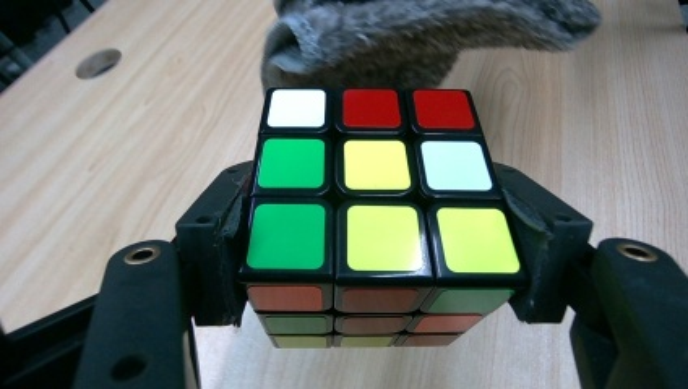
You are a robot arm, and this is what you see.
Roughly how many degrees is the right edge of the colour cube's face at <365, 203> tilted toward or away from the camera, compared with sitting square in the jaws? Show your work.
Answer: Normal (right, down, forward): x=-0.05, y=-0.55, z=-0.83
Line between the fingertips: x=1.00, y=0.00, z=0.00
Result: toward by 3 degrees
